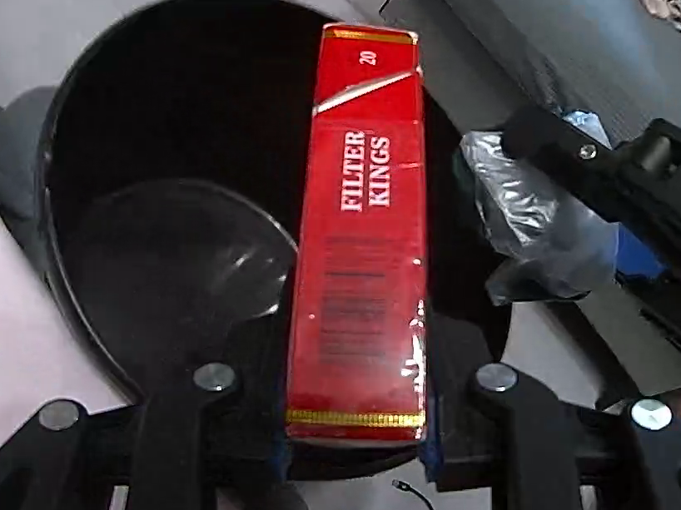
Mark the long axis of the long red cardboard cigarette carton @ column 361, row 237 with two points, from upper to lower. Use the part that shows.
column 366, row 25 and column 354, row 447
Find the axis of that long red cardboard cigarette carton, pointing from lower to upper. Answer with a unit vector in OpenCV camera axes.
x=0.04, y=-0.94, z=0.33
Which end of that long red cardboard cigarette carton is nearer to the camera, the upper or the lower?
the lower end
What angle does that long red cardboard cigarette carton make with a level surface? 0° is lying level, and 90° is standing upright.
5 degrees
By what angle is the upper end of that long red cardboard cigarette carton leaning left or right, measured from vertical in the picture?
2 degrees right
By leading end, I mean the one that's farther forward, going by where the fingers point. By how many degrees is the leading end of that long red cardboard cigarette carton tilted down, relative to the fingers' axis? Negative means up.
-45
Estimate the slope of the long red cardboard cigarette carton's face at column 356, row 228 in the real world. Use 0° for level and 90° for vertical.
29 degrees
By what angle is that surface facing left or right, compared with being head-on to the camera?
1 degree right
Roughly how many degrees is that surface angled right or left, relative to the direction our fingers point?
0 degrees
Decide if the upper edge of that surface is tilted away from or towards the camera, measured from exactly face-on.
away from the camera
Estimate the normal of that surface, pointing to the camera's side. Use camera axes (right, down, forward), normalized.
x=0.00, y=-0.33, z=-0.94
